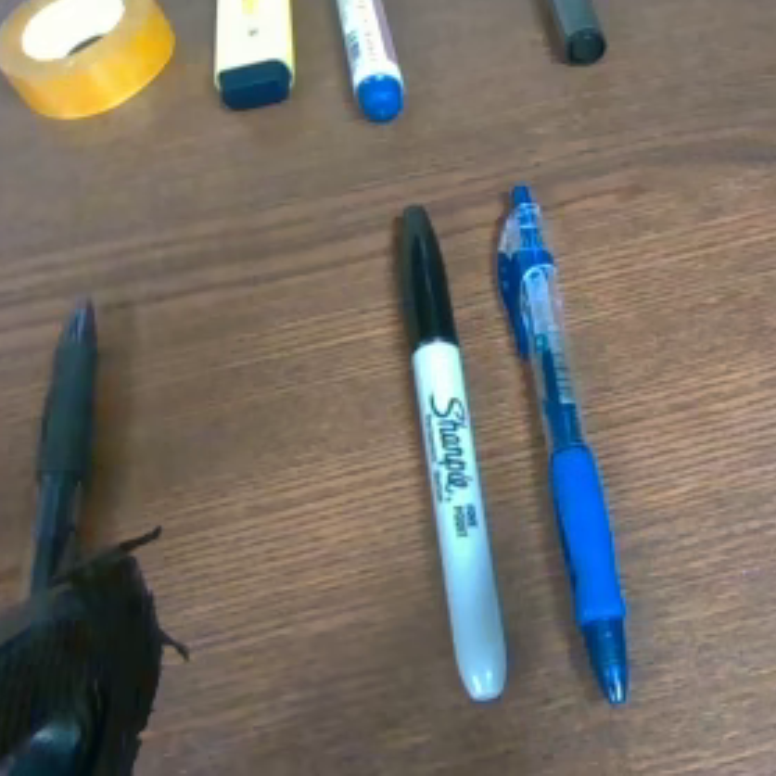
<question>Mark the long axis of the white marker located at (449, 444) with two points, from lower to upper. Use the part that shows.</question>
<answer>(490, 699) and (411, 207)</answer>
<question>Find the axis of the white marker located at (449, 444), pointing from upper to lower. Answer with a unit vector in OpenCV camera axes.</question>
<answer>[0.11, 0.85, -0.52]</answer>
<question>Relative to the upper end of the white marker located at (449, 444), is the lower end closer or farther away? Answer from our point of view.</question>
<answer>Closer.</answer>
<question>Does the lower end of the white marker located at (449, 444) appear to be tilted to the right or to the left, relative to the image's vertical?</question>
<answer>Right.</answer>
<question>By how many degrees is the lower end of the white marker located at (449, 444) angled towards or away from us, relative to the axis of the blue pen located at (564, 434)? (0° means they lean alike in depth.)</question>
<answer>1° away.</answer>
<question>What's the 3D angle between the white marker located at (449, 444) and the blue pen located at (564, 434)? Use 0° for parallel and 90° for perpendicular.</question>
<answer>2°.</answer>
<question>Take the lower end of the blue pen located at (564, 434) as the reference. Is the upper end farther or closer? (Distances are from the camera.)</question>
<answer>Farther.</answer>
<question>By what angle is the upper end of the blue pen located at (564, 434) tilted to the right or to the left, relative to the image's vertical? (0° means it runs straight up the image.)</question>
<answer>12° left.</answer>
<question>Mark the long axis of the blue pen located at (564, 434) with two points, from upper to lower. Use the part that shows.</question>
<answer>(510, 188) and (623, 701)</answer>
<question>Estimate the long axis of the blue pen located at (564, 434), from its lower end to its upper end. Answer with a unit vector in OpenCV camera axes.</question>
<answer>[-0.08, -0.84, 0.54]</answer>
